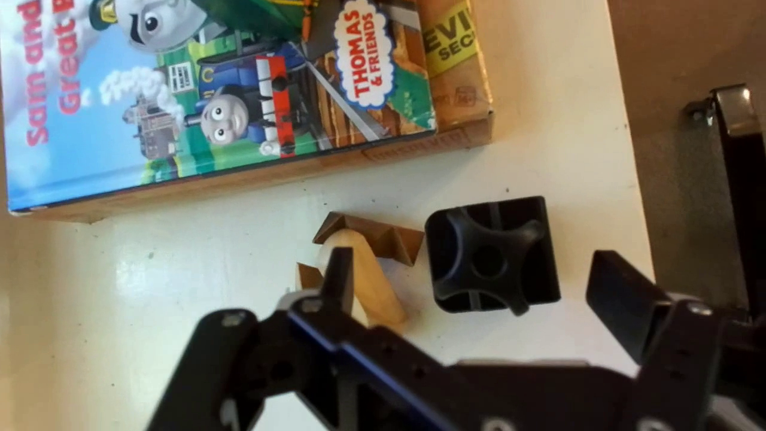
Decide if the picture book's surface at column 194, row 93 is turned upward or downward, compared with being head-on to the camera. upward
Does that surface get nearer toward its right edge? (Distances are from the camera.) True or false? true
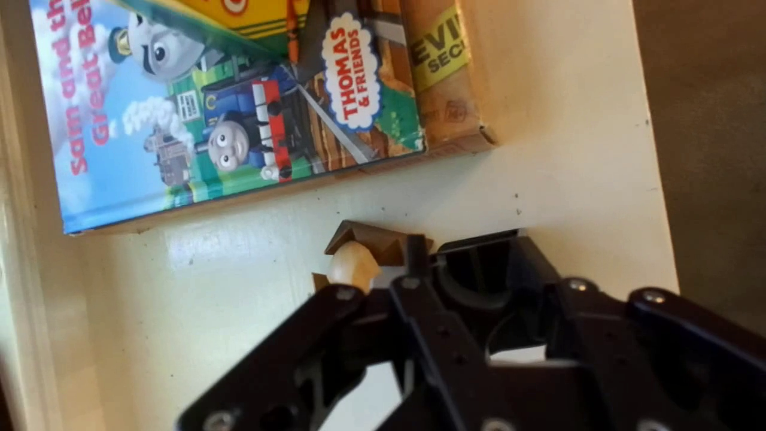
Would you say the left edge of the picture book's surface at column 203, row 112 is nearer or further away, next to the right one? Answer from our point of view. further away
